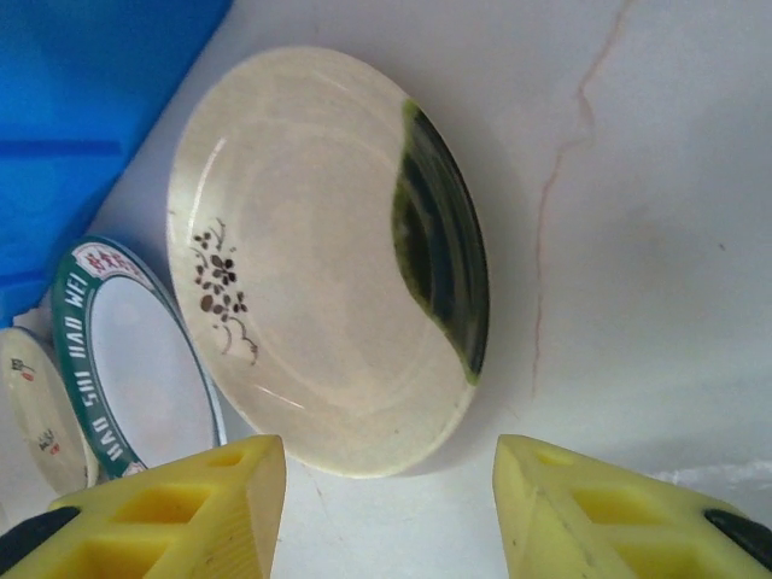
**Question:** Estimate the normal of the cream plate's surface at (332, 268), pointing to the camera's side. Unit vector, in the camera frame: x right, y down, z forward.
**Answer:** x=-0.56, y=0.22, z=-0.80

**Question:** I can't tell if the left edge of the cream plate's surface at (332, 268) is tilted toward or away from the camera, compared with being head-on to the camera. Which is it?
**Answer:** away from the camera

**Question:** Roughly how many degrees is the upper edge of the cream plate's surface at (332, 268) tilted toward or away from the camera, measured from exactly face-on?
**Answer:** toward the camera by 14 degrees

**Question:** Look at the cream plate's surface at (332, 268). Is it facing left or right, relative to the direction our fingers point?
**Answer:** left

